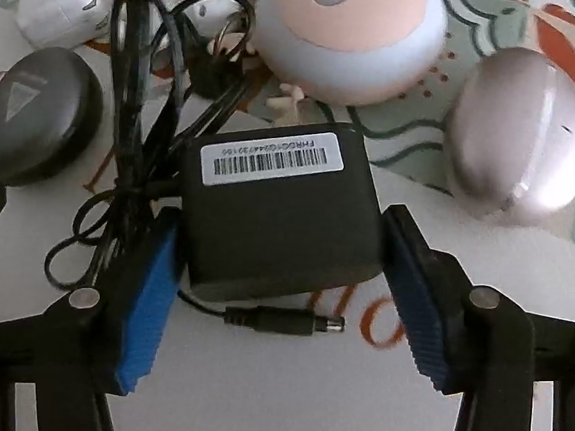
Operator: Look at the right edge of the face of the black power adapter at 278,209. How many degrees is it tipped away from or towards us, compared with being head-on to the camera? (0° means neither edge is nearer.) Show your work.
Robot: Normal (right, down, forward): (0.03, -0.27, -0.96)
Result: 0°.
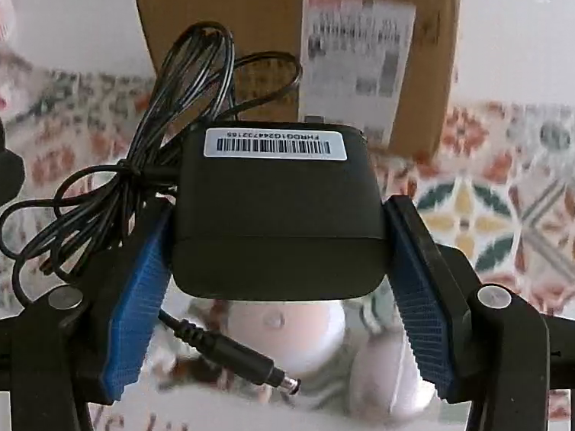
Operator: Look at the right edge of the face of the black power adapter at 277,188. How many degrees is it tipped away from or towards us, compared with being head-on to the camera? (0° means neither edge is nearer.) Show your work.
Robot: Normal (right, down, forward): (0.08, -0.54, -0.84)
Result: Away from us by 4°.
